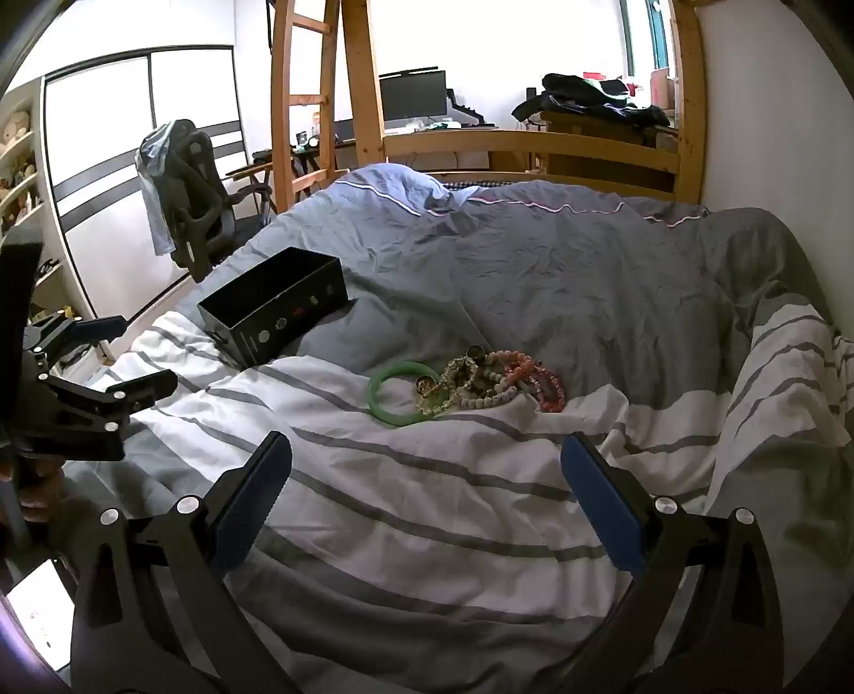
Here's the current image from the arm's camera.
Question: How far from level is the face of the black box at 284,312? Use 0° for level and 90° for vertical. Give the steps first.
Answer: Normal (right, down, forward): [0.82, 0.31, -0.48]
Up: [-0.06, -0.75, -0.66]
Result: 88°.

